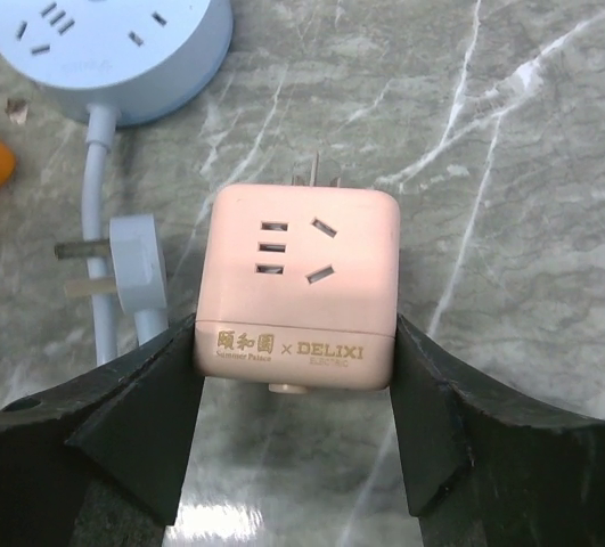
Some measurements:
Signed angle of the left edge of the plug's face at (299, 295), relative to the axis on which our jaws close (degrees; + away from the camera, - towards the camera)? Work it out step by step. Normal (right, down, forward): x=-0.06, y=-0.23, z=-0.97
Line between the fingertips: x=1.00, y=0.00, z=-0.03
Result: 2
